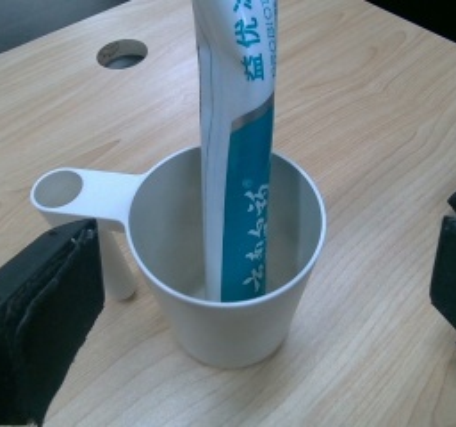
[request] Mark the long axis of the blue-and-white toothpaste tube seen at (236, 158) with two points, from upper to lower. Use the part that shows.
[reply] (236, 0) and (236, 301)
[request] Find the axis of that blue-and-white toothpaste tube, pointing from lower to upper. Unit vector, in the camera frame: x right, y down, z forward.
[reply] x=-0.01, y=-0.87, z=-0.50
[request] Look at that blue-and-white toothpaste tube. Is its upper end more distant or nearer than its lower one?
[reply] nearer
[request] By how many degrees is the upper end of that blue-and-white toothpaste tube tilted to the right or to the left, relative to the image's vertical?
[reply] 0°
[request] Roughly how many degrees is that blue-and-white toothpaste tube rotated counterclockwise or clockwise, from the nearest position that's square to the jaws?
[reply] counterclockwise by 1°
